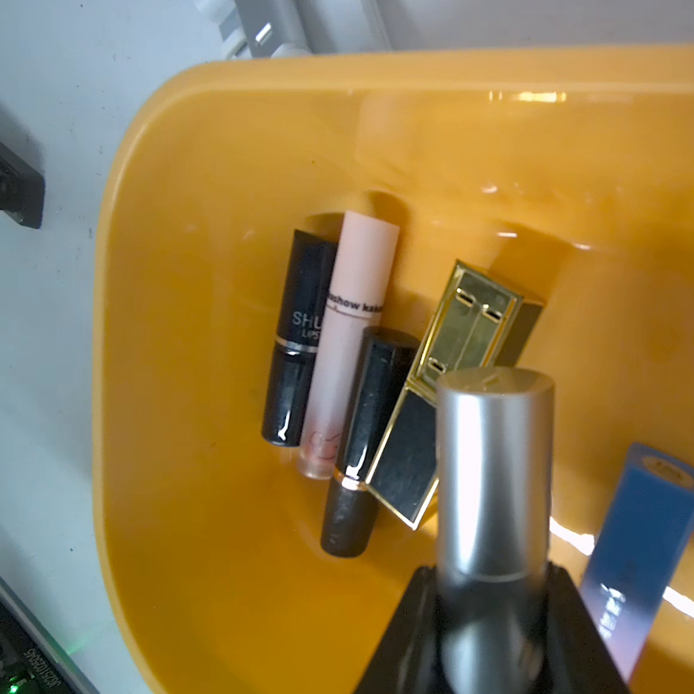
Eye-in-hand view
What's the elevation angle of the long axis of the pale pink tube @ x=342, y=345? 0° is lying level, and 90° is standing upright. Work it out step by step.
Ends: upper x=376, y=218; lower x=307, y=477
Axis, lower to upper (right, down, forward): x=0.26, y=-0.92, z=-0.30
Up: x=-0.68, y=0.08, z=-0.73
Result: 2°
